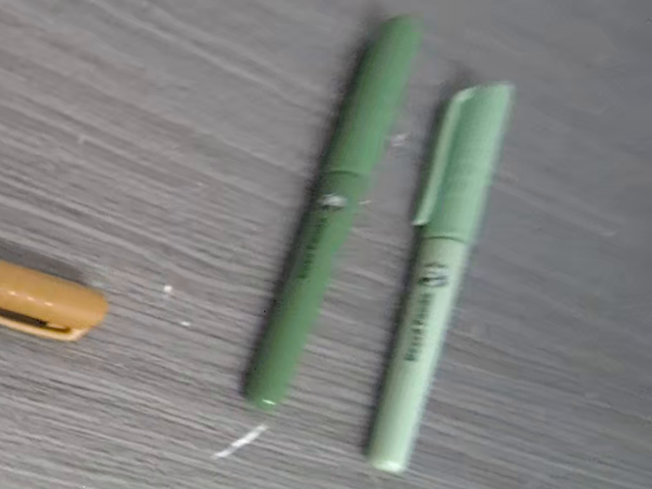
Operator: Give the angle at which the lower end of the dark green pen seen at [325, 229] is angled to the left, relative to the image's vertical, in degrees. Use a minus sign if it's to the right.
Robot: 20
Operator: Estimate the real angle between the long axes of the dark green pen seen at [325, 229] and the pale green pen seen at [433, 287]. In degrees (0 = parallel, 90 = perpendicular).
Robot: 5 degrees
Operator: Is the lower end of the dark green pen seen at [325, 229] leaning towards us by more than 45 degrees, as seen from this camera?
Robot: nope
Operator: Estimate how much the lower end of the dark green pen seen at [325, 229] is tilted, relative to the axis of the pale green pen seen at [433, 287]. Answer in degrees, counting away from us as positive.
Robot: -3
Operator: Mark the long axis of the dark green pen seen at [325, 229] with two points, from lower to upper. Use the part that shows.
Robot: [260, 408] and [403, 16]
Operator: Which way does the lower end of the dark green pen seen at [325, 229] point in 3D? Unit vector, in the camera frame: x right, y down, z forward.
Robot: [-0.25, 0.88, -0.40]
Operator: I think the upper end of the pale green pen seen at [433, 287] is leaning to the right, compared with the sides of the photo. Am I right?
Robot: yep
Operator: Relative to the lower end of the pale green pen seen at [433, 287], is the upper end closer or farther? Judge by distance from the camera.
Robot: farther
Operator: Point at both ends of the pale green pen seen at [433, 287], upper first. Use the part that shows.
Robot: [482, 84] and [387, 471]
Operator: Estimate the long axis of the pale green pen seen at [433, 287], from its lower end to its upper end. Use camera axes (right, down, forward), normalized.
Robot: [0.18, -0.92, 0.35]
